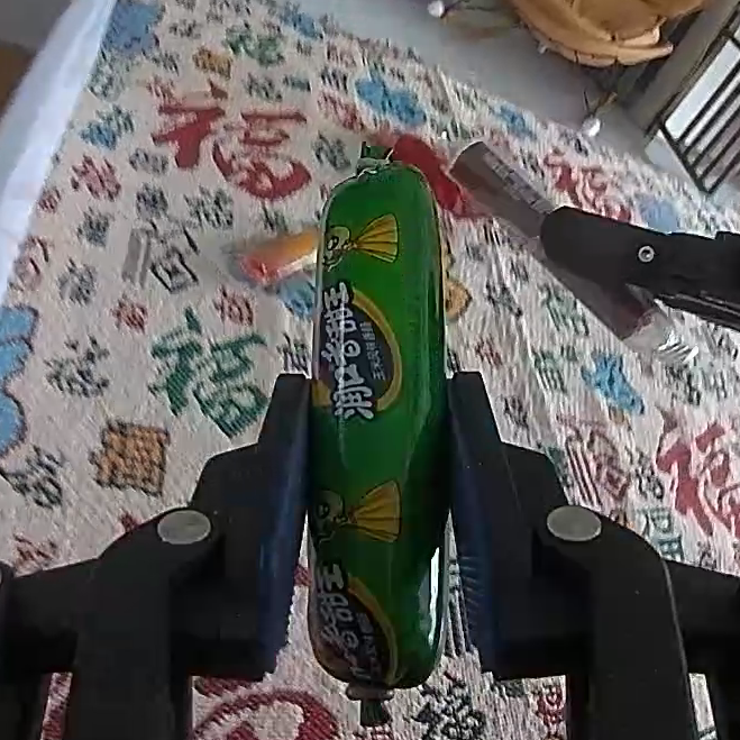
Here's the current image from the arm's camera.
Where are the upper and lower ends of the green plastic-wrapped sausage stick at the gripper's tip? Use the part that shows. (382, 152) and (371, 699)
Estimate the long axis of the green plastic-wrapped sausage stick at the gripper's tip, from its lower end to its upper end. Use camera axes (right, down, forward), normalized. [0.02, -0.94, 0.33]
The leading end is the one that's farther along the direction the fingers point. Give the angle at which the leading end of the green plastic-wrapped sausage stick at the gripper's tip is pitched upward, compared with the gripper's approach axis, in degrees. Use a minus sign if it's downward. 43
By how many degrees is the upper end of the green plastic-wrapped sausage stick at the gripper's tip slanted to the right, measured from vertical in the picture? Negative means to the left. 1
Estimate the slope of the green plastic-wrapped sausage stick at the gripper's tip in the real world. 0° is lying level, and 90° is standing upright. 18°
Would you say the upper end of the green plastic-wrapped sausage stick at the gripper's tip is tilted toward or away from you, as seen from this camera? away
